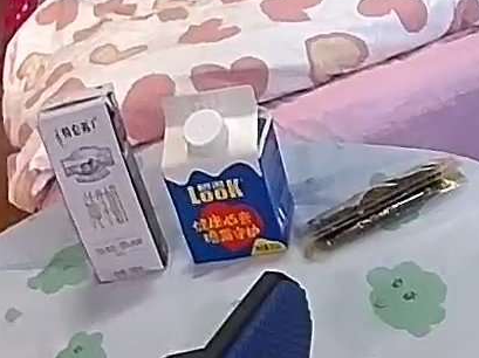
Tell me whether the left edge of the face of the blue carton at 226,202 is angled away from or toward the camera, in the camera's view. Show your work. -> Normal (right, down, forward): x=-0.12, y=0.44, z=-0.89
Result: away from the camera
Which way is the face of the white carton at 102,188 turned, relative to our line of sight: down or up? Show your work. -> Normal (right, down, forward): x=0.04, y=0.43, z=-0.90
Result: down
